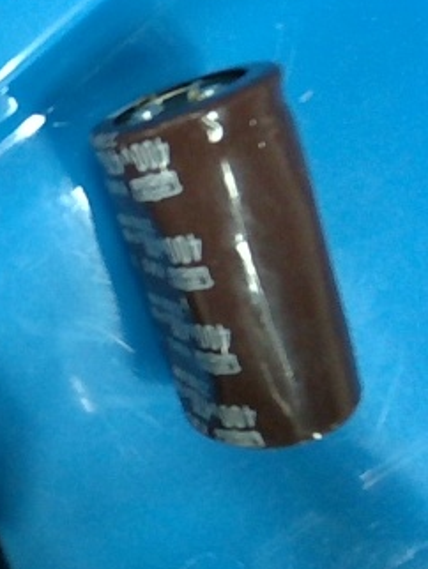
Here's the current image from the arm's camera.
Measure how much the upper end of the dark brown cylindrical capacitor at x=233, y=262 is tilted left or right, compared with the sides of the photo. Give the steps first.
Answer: Ends: upper x=182, y=83; lower x=284, y=445
Result: 16° left
